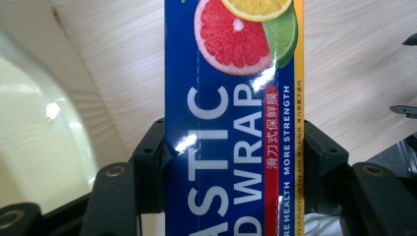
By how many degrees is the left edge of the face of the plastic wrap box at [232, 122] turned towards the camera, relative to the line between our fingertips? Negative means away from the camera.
1
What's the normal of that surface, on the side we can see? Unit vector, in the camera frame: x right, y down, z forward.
x=0.01, y=-0.01, z=-1.00
